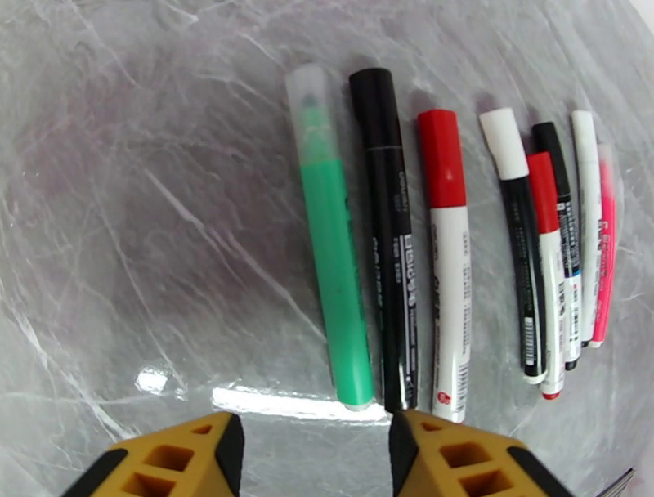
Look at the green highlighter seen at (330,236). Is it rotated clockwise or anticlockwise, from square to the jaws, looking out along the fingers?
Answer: Anticlockwise
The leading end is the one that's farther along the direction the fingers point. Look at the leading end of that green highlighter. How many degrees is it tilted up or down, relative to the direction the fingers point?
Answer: 69 deg up
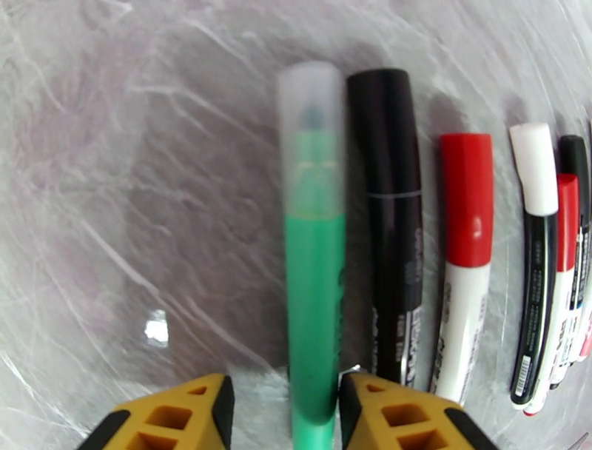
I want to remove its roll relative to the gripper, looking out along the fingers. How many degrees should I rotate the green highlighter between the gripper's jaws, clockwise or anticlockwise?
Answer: Turn it 2 deg clockwise
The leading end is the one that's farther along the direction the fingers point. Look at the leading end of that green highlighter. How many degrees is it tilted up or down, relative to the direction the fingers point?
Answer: 73 deg up
